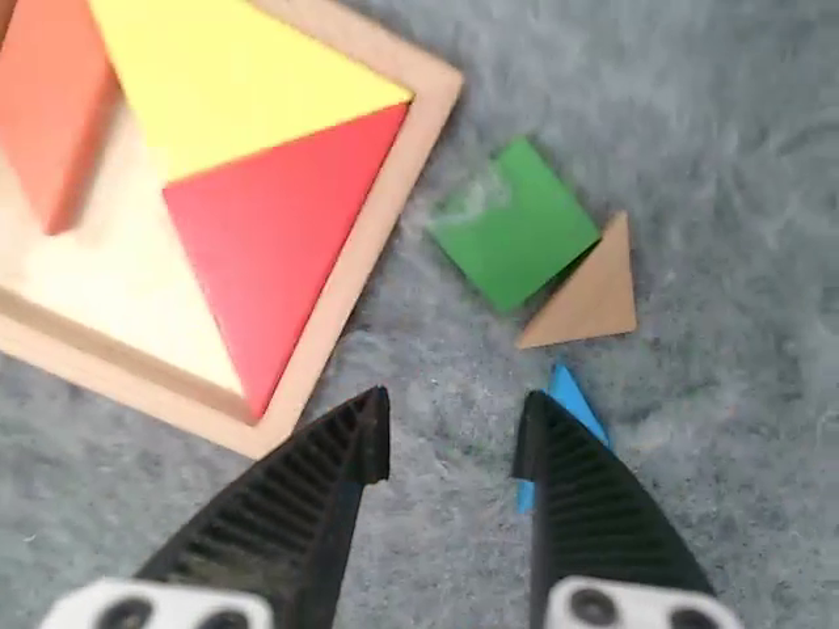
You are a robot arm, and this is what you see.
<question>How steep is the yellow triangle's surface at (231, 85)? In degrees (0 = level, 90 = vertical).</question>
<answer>3 degrees</answer>
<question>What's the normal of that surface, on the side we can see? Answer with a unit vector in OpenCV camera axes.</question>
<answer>(0.00, 0.22, -0.97)</answer>
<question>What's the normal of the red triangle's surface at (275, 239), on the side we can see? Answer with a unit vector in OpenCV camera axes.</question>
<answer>(0.02, 0.24, -0.97)</answer>
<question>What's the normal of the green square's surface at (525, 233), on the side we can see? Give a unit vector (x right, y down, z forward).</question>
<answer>(0.02, 0.25, -0.97)</answer>
